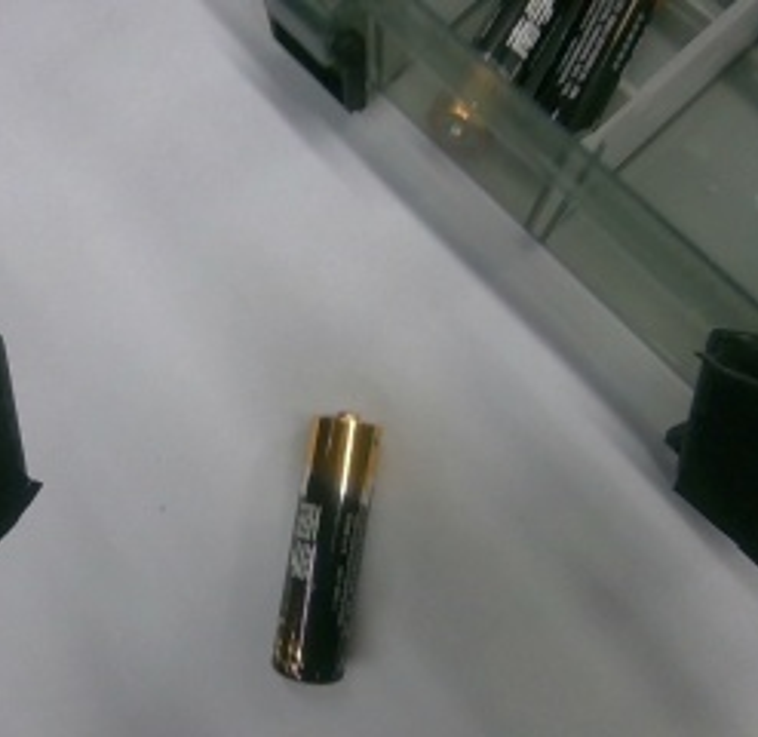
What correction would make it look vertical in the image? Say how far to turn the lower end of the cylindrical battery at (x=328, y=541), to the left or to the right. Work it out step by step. Ends: lower (x=303, y=681); upper (x=351, y=413)
Result: turn it 10 degrees to the right
